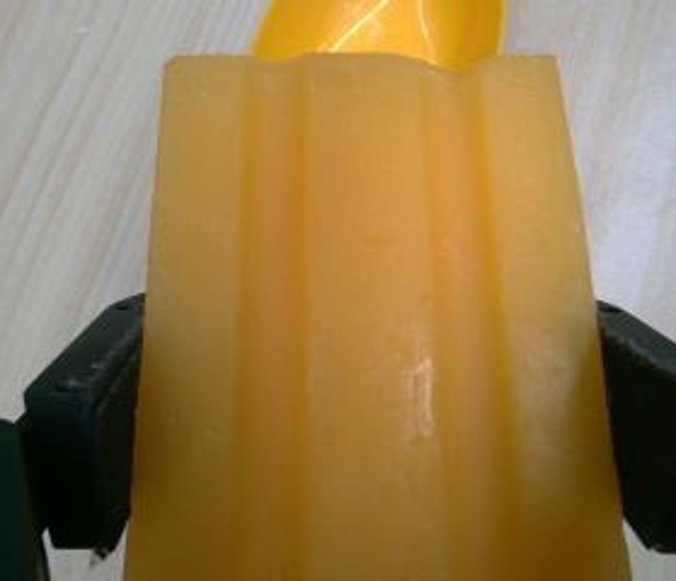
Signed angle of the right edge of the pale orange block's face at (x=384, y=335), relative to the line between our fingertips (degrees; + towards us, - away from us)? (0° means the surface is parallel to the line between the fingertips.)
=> 1
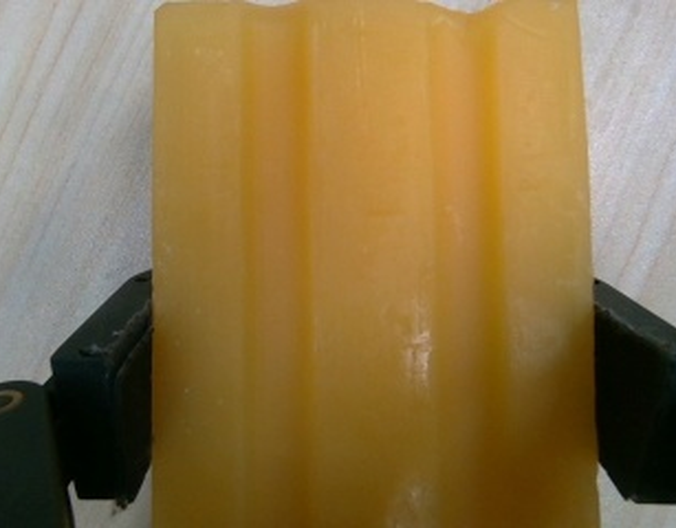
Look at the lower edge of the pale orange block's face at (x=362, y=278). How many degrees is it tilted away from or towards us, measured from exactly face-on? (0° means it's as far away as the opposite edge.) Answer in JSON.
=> {"direction": "towards", "degrees": 1}
